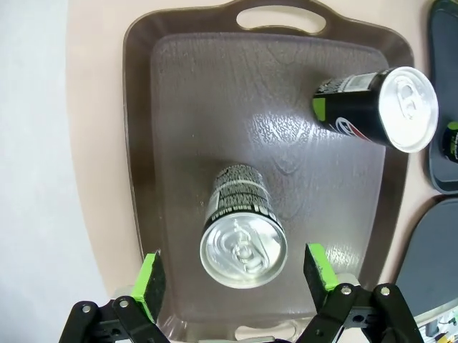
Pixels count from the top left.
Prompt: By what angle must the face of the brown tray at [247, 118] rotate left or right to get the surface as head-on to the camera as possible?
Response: turn it left by 5°

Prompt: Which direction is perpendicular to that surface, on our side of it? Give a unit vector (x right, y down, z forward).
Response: x=0.02, y=0.28, z=-0.96

